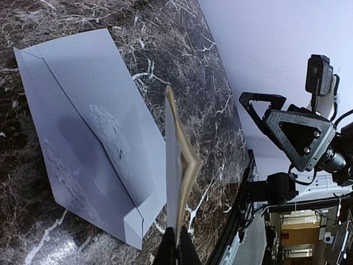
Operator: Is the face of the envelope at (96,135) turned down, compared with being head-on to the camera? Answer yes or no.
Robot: No.
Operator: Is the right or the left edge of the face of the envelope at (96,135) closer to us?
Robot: The left edge.
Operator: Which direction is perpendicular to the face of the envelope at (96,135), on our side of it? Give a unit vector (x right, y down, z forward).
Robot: [0.82, -0.17, -0.55]
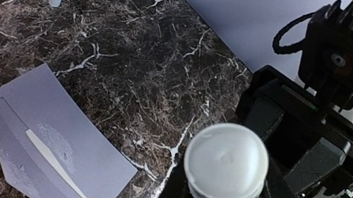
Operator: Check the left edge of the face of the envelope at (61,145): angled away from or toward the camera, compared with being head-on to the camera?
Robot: Toward the camera.
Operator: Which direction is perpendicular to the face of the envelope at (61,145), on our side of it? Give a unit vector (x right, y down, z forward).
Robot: [0.56, -0.43, -0.71]
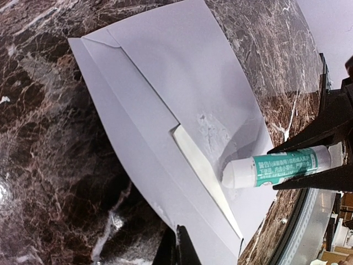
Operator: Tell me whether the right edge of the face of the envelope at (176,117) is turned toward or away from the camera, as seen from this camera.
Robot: Away from the camera.
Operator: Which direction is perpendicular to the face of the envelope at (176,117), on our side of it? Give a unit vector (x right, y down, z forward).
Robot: [0.56, -0.02, -0.83]
